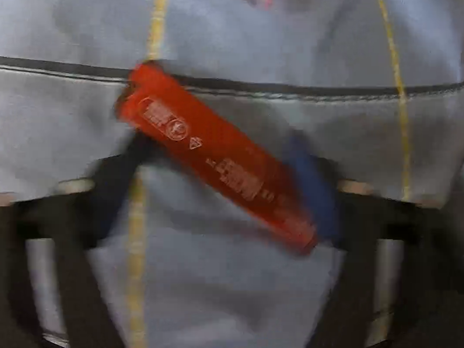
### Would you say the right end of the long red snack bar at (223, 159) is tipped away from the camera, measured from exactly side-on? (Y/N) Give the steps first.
Ends: right (322, 235); left (128, 75)
Axis, left to right (right, down, forward): x=0.74, y=0.62, z=0.25
Result: Y

